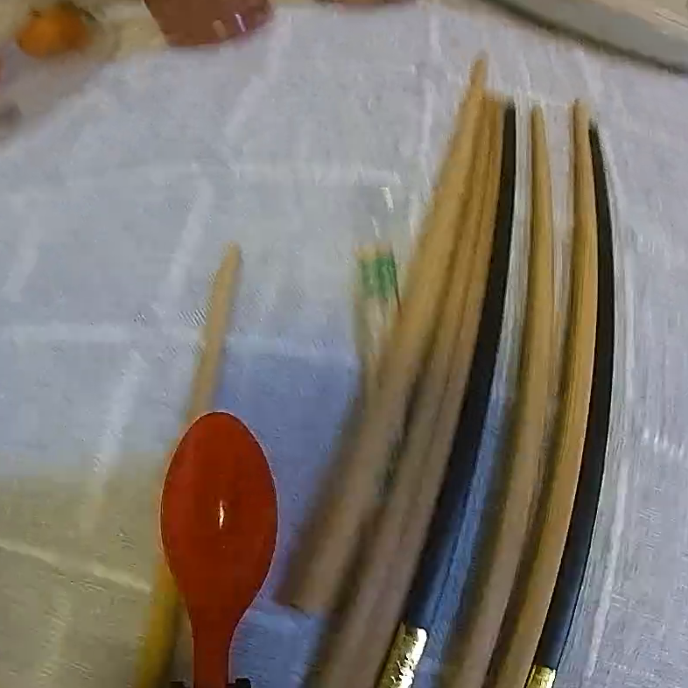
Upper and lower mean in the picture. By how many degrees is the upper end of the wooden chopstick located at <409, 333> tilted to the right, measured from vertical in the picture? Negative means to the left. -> 17
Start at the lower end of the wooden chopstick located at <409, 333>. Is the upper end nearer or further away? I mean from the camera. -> further away
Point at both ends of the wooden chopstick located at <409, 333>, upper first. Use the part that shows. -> <481, 57> and <308, 613>
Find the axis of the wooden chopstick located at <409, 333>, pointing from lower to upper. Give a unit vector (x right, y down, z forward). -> x=0.32, y=-0.84, z=0.43
